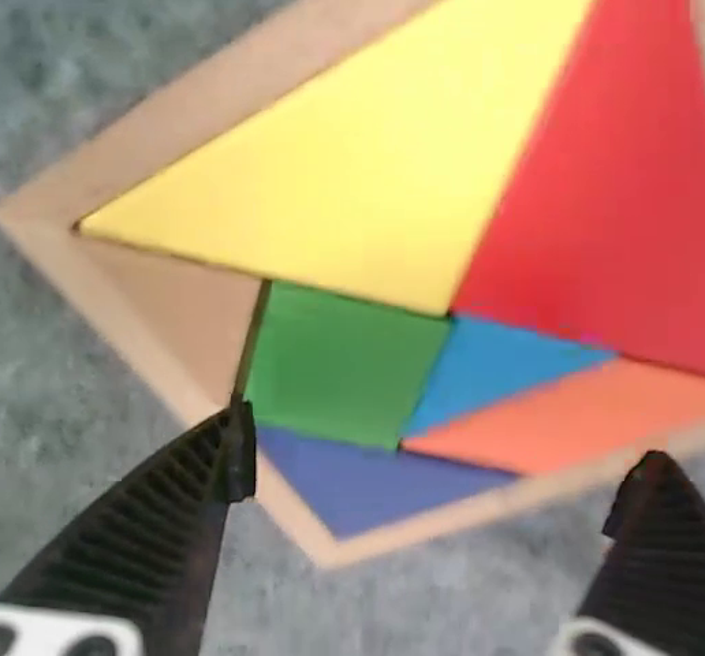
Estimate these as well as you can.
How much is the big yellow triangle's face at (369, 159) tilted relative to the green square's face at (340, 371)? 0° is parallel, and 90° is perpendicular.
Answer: 2°
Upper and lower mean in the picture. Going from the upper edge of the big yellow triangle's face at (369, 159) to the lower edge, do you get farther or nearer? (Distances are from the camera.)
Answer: farther
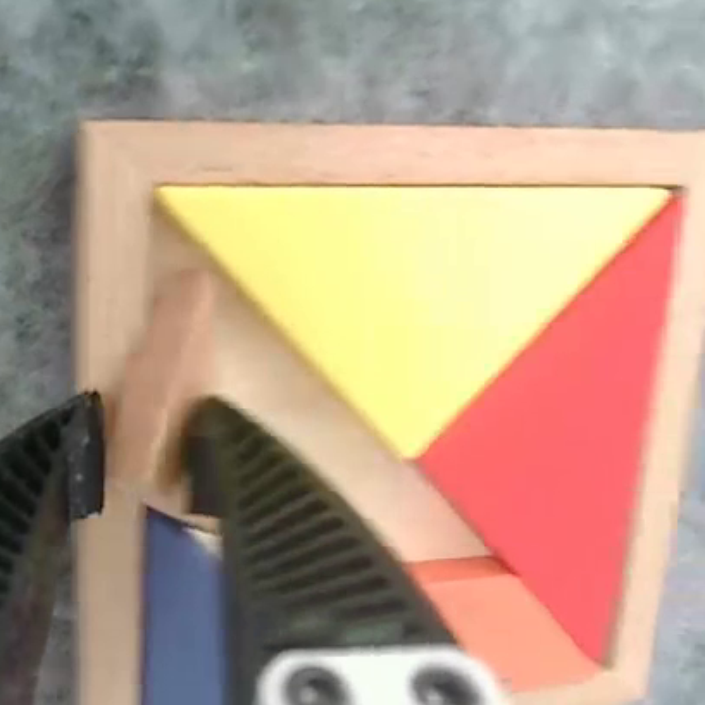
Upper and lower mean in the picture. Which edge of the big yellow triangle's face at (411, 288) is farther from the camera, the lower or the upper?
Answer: lower
